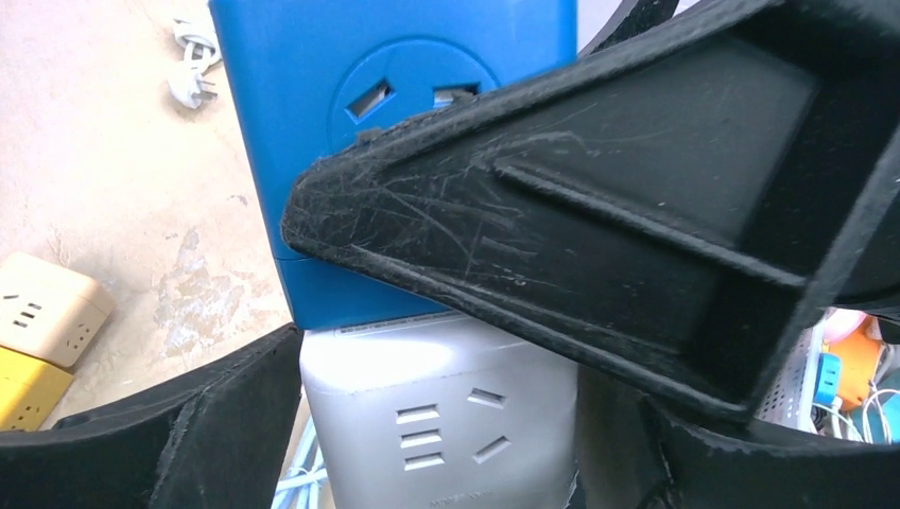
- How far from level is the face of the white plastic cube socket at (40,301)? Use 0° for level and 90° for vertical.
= 4 degrees
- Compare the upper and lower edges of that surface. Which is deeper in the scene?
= The upper edge
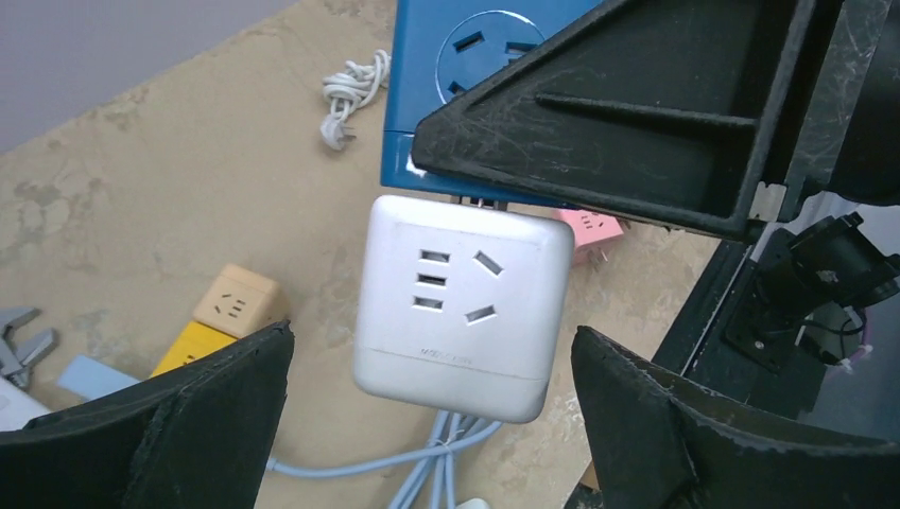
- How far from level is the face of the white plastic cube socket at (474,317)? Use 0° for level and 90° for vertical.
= 35 degrees
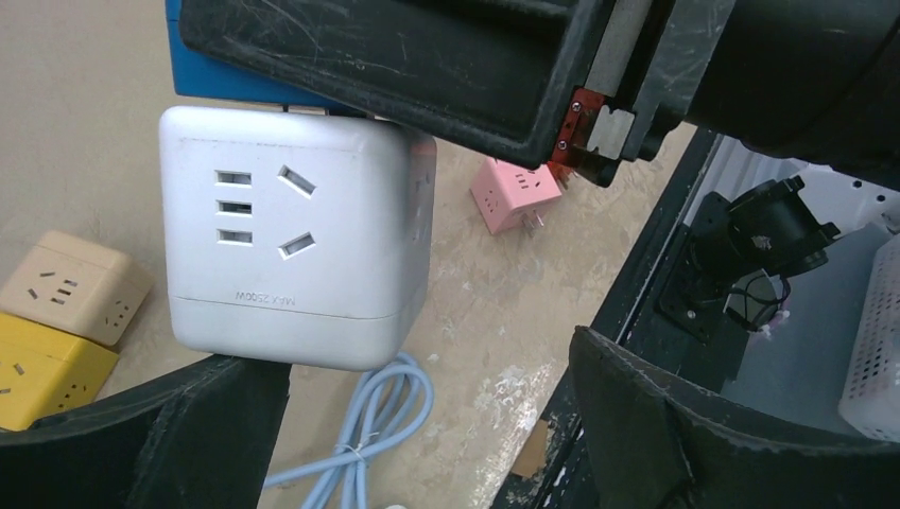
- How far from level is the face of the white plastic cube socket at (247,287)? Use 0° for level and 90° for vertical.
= 38 degrees
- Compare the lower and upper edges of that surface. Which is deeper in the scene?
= The lower edge
